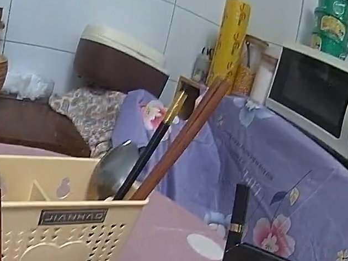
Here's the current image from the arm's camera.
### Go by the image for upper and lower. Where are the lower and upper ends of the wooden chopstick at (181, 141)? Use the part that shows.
(134, 201) and (225, 80)

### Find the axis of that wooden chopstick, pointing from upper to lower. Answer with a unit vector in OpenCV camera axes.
x=-0.62, y=0.78, z=-0.09

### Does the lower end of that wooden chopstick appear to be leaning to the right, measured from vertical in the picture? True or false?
false

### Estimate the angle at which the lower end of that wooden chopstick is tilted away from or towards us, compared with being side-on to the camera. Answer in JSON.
{"direction": "towards", "degrees": 5}

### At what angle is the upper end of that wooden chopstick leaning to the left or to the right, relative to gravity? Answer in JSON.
{"direction": "right", "degrees": 18}

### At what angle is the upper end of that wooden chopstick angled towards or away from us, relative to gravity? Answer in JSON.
{"direction": "away", "degrees": 17}

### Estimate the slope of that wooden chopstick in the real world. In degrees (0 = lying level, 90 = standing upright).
66 deg

